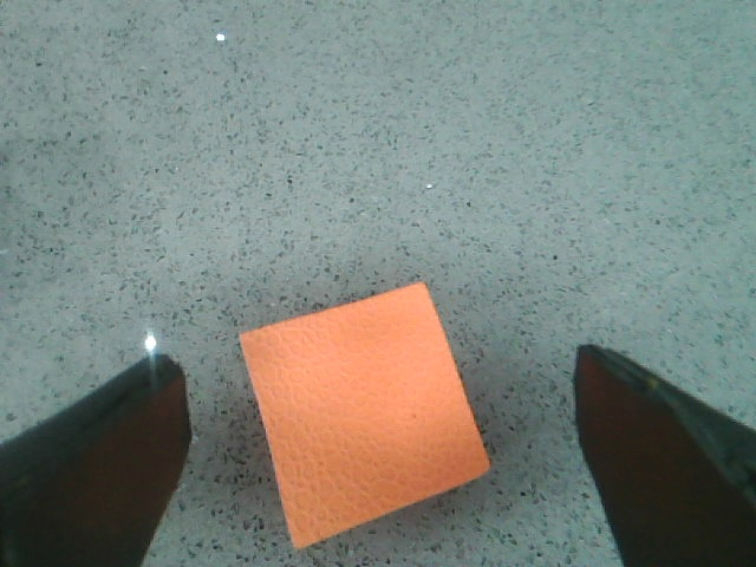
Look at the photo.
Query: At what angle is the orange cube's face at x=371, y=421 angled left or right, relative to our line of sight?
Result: 7° right
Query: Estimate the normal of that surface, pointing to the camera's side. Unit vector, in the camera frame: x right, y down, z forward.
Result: [0.14, -0.35, -0.93]
